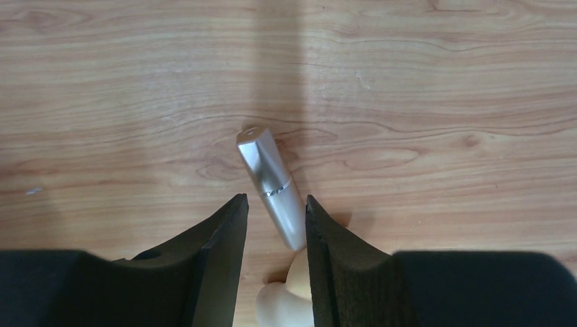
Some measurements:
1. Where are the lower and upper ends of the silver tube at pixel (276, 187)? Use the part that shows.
(303, 248) and (250, 128)
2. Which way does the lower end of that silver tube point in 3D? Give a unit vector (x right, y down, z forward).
x=0.30, y=0.79, z=0.54
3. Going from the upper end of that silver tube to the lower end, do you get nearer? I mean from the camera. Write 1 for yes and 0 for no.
0
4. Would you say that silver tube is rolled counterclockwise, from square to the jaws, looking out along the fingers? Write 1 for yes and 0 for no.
1
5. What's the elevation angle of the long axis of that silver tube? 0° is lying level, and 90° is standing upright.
2 degrees
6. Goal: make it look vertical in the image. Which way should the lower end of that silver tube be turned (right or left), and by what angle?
turn it 24 degrees left
